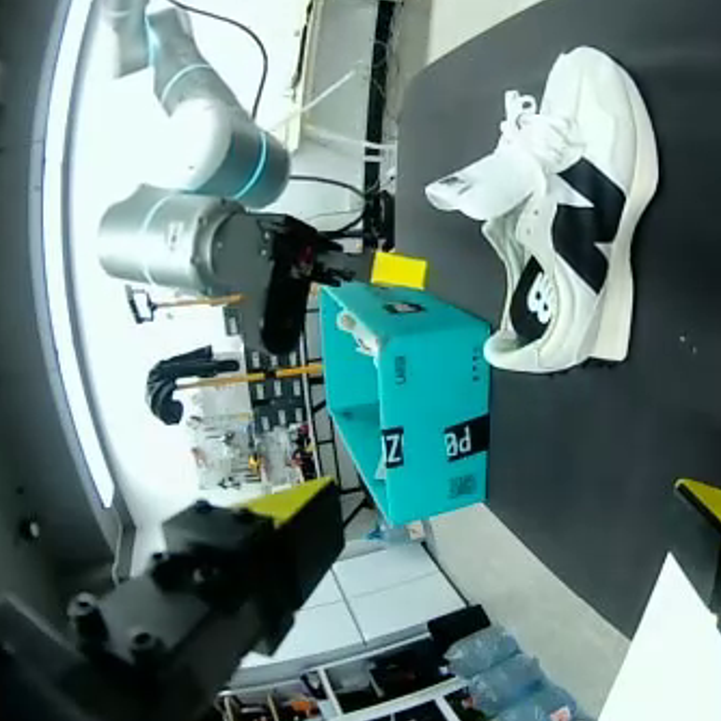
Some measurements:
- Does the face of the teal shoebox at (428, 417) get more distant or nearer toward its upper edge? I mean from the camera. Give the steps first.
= Normal (right, down, forward): [0.27, 0.31, -0.91]
Result: nearer
